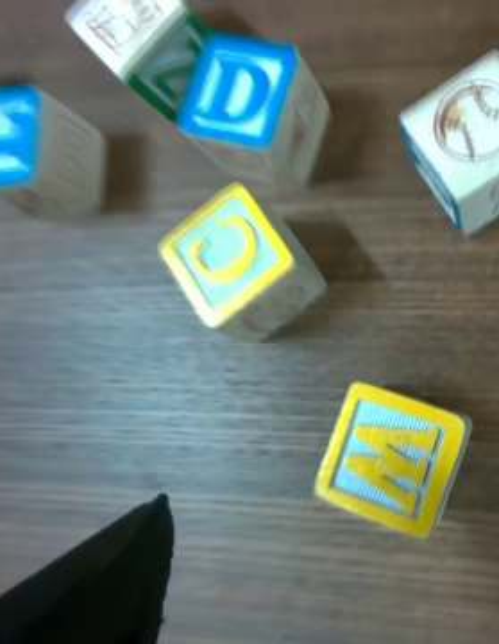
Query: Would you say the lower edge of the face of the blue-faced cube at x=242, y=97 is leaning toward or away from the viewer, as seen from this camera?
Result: toward the viewer
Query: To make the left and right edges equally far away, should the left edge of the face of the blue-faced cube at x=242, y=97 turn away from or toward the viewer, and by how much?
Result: turn it 27 deg toward the viewer
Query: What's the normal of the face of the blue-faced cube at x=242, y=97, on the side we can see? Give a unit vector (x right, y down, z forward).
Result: (-0.42, -0.12, -0.90)
